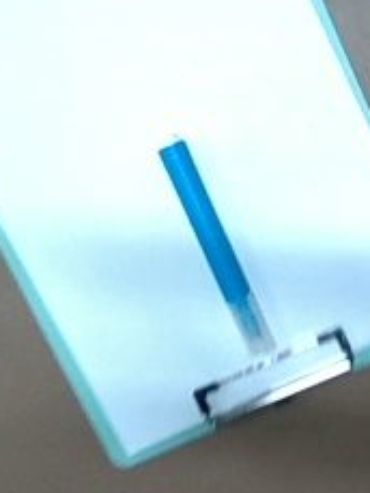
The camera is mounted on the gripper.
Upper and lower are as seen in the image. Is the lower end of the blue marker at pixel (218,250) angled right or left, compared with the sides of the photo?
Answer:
Right.
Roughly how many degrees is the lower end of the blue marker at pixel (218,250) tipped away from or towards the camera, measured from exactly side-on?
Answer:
Away from the camera by 12°.
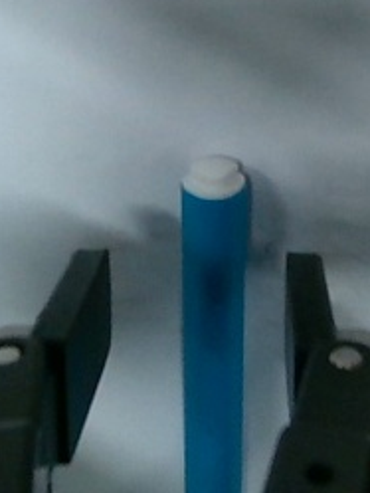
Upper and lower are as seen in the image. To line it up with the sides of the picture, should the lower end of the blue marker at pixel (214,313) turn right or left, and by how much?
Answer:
0°.
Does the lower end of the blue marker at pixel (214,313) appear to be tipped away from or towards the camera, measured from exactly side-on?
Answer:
Away from the camera.
